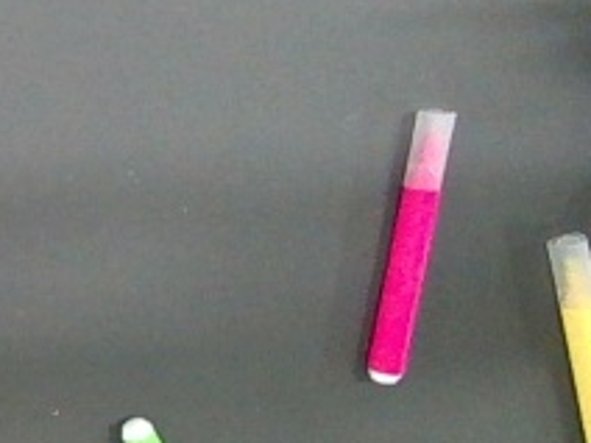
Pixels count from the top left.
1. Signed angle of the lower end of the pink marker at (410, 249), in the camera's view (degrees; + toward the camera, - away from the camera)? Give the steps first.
Ends: lower (383, 383); upper (437, 110)
Axis, upper to lower (right, down, forward): [-0.13, 0.97, 0.19]
Result: -12
